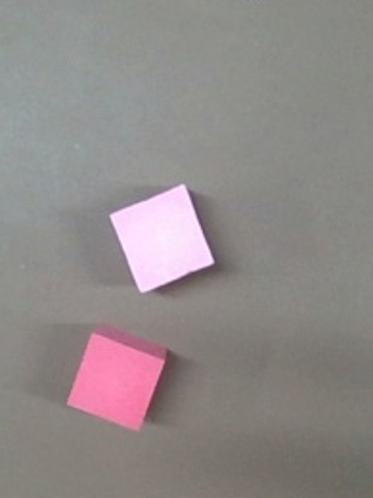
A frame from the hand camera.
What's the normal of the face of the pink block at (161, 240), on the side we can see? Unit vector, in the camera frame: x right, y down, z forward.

(0.00, 0.03, -1.00)

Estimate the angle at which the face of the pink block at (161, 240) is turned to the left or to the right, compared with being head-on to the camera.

To the left by 2 degrees

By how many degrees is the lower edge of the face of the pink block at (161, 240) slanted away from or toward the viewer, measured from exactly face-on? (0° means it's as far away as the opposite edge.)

Away from the viewer by 1 degree

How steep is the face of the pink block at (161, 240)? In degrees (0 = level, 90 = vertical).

0 degrees

